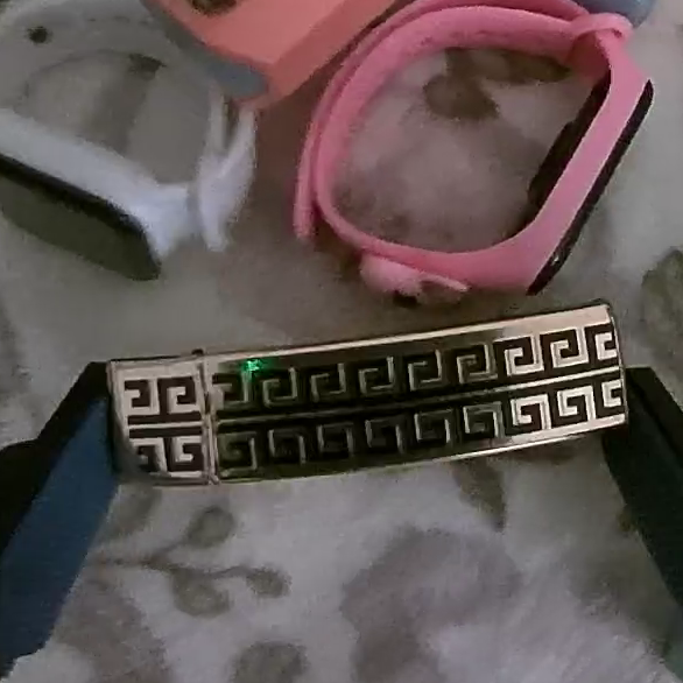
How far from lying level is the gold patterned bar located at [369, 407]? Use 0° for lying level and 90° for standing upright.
3 degrees
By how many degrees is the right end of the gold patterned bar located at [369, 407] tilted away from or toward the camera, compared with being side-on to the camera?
0 degrees
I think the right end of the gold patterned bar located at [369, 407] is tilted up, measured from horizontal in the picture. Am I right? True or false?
true
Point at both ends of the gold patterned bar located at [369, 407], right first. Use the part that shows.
[622, 361] and [113, 434]
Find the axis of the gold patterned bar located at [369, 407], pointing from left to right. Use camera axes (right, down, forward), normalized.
x=0.99, y=-0.14, z=-0.02
